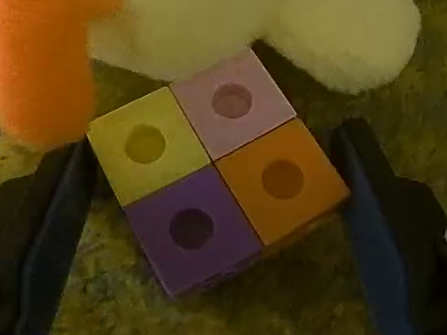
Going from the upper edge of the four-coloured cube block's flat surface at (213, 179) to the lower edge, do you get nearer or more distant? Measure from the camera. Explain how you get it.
Normal (right, down, forward): [-0.02, -0.28, -0.96]
Result: Nearer.
